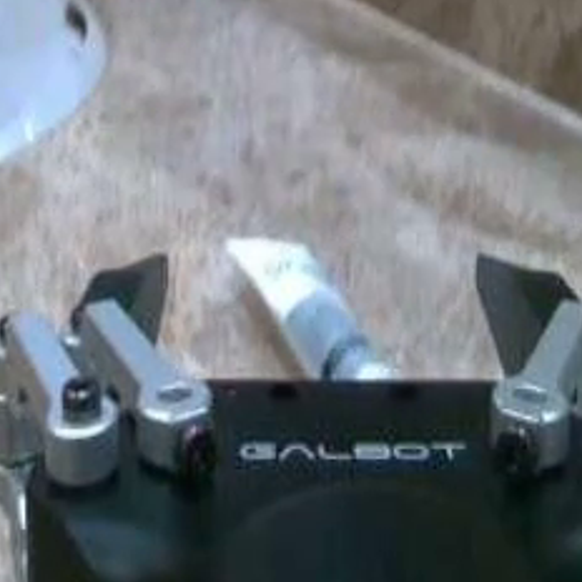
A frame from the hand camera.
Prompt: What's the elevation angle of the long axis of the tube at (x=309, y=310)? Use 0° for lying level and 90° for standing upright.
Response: 10 deg

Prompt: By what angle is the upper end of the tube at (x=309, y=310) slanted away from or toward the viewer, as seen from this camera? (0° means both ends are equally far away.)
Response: Away by 55 deg

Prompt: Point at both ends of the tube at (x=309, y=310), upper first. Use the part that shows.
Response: (x=238, y=226) and (x=383, y=397)

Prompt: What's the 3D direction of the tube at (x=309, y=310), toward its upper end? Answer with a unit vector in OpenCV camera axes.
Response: [-0.43, -0.37, 0.82]

